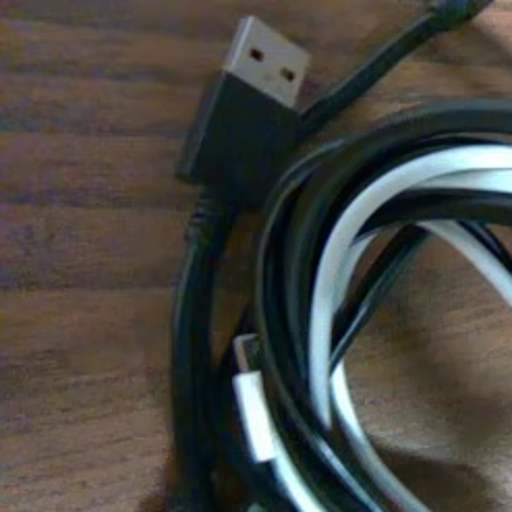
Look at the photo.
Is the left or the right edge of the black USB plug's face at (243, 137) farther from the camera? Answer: right
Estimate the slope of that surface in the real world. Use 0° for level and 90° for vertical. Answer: 11 degrees
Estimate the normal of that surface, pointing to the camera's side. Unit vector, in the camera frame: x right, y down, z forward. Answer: (0.14, -0.06, -0.99)
